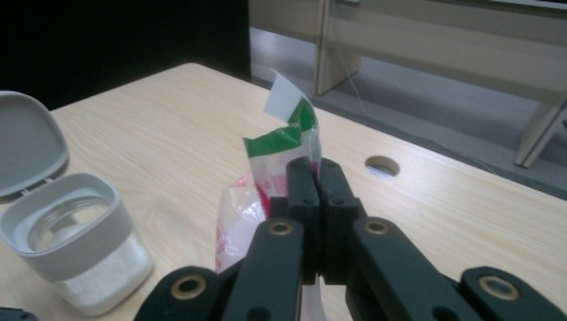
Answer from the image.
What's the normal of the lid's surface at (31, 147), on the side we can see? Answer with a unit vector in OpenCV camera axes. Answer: [0.83, 0.34, -0.44]
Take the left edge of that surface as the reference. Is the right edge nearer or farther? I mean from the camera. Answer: Farther
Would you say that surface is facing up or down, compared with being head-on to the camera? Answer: Down
